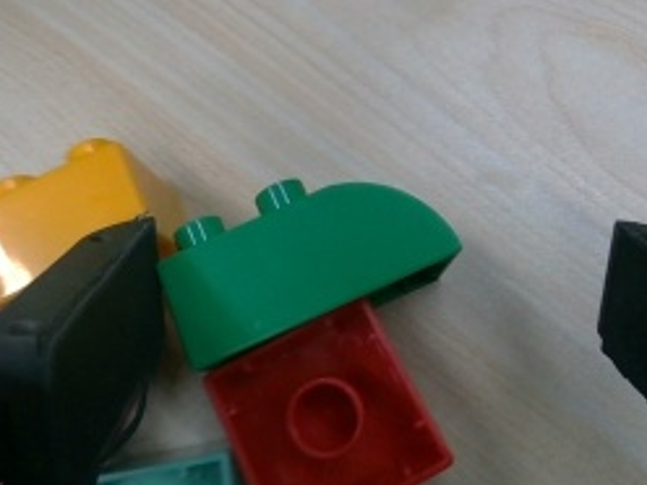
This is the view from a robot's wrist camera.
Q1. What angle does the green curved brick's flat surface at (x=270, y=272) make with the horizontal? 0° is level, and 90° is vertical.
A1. 4°

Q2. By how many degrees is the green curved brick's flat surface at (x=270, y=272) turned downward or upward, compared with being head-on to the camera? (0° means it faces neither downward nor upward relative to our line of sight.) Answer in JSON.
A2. {"direction": "up", "degrees": 13}

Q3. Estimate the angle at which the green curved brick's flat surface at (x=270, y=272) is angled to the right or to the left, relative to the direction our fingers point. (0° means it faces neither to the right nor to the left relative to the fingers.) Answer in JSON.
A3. {"direction": "left", "degrees": 5}

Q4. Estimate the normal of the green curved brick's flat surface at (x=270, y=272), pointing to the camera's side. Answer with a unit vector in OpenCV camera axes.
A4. [-0.07, -0.27, -0.96]

